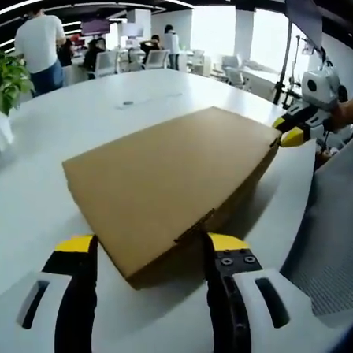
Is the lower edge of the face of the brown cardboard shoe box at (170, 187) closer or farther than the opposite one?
Closer.

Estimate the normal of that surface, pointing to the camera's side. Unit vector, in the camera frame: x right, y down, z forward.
x=0.05, y=-0.74, z=-0.67

